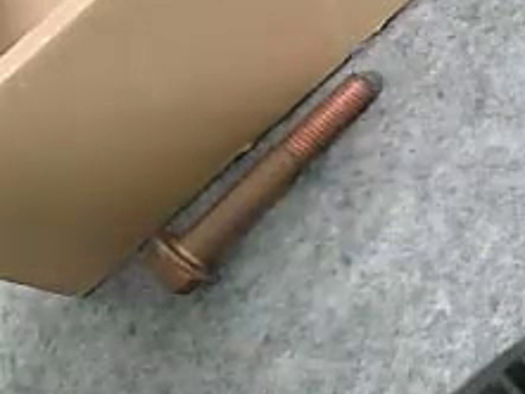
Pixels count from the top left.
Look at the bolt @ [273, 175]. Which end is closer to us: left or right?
right
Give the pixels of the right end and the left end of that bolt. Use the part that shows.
[375, 74] and [162, 284]
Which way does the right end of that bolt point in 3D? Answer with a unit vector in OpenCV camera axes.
x=0.66, y=-0.73, z=-0.17
